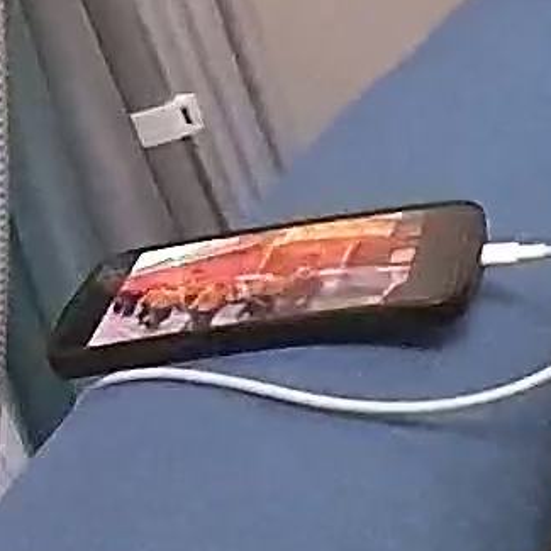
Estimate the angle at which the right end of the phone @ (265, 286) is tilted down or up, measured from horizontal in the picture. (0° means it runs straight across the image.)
10° up
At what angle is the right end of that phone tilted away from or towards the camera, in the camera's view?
18° towards the camera
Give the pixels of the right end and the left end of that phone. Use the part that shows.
(488, 255) and (45, 329)
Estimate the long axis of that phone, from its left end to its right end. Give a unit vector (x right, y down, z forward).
x=0.95, y=-0.13, z=-0.29
